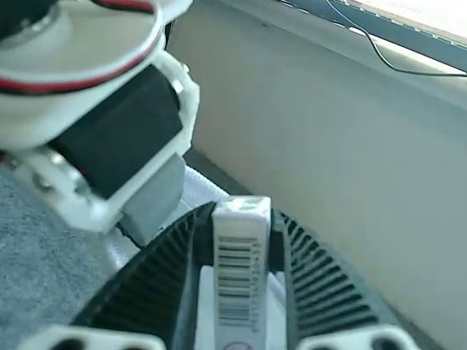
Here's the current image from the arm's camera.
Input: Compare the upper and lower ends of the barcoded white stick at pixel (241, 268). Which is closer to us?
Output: Upper.
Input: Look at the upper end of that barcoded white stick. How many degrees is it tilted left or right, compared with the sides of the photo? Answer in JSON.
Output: {"direction": "right", "degrees": 3}
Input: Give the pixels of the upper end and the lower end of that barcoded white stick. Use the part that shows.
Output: (244, 196) and (237, 349)
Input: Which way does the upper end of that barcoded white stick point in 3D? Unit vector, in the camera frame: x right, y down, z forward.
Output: (0.03, -0.95, -0.31)
